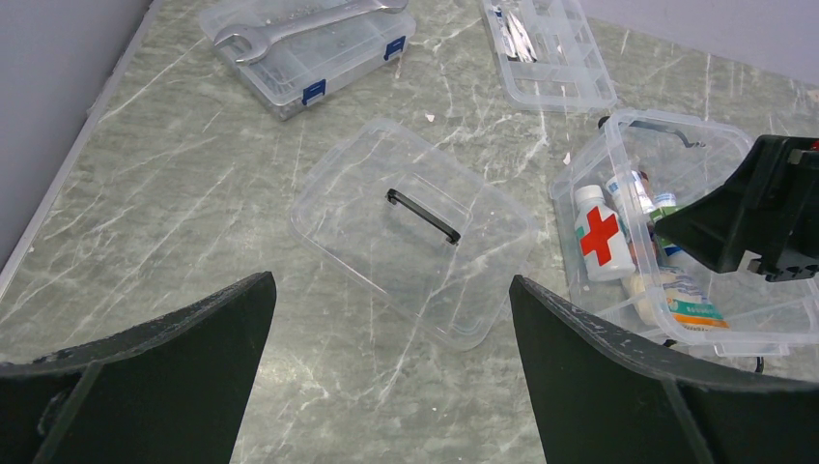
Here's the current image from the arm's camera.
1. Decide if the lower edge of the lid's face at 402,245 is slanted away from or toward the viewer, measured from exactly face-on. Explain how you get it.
Normal (right, down, forward): x=0.22, y=-0.40, z=-0.89
Result: Toward.
